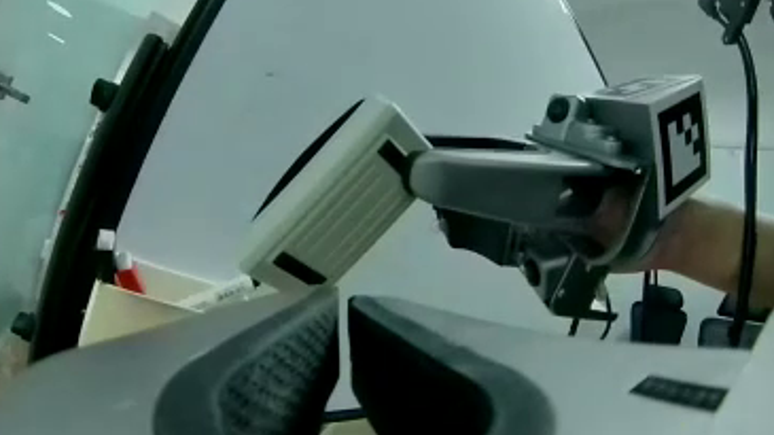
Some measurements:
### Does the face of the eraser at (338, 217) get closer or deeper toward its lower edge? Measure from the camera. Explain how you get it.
Normal (right, down, forward): [0.38, 0.42, -0.82]
Result: deeper

